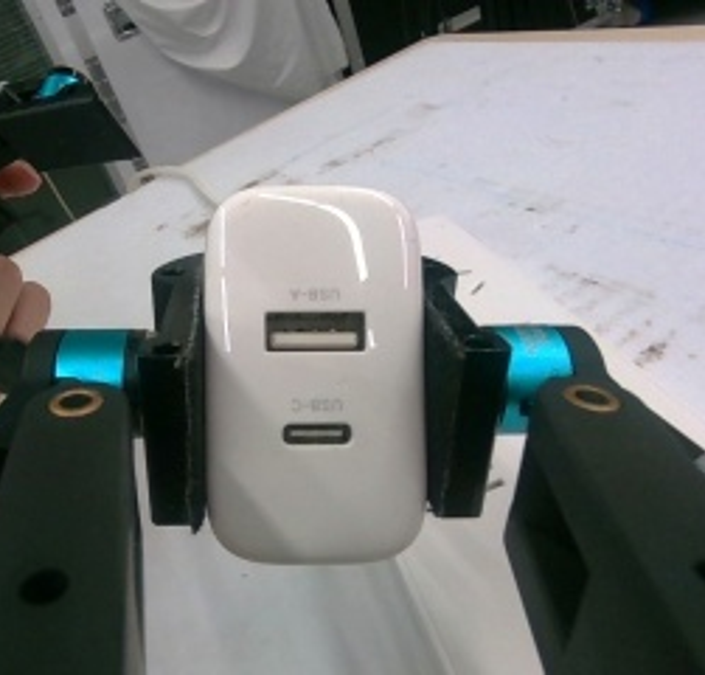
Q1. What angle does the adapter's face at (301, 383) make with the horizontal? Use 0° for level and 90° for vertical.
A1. 55 degrees

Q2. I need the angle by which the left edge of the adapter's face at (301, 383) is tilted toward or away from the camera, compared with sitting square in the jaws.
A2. away by 4 degrees

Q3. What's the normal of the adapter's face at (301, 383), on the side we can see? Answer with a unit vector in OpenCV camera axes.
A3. [0.11, -0.04, -0.99]

